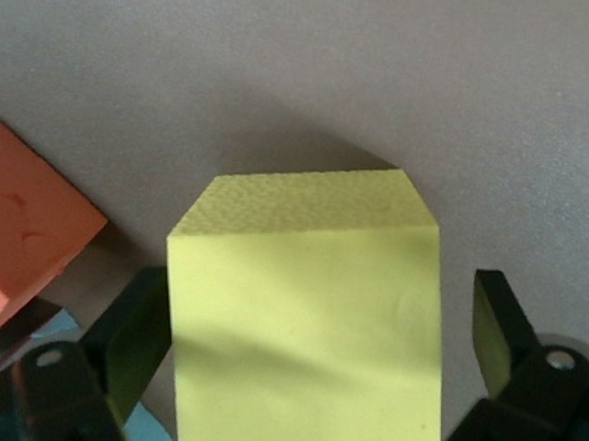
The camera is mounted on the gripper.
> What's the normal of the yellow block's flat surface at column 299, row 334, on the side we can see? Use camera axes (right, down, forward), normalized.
[-0.04, 0.27, -0.96]
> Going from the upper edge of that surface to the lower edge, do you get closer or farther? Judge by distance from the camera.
Farther
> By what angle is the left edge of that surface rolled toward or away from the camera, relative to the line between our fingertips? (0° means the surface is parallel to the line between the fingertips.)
Toward the camera by 4 degrees
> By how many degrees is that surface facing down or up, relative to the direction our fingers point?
Up by 2 degrees
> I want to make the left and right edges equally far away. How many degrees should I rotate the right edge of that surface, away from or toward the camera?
Turn it away from the camera by 2 degrees
